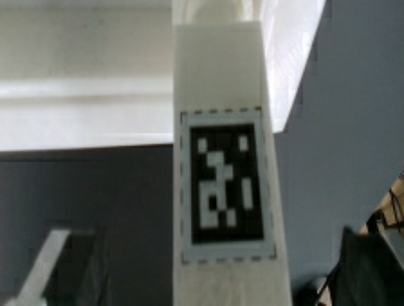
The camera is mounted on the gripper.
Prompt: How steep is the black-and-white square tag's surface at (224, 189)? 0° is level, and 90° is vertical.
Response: 81°.

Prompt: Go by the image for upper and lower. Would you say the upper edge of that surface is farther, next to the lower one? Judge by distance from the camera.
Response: Yes.

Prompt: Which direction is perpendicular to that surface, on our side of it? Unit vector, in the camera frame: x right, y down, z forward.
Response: [0.01, -0.38, -0.93]

